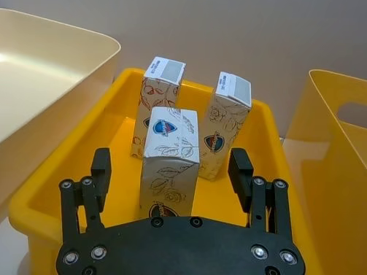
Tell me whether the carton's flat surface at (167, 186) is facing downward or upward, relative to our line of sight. Down.
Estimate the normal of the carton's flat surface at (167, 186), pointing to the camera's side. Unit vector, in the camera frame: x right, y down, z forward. [0.00, 0.57, -0.82]
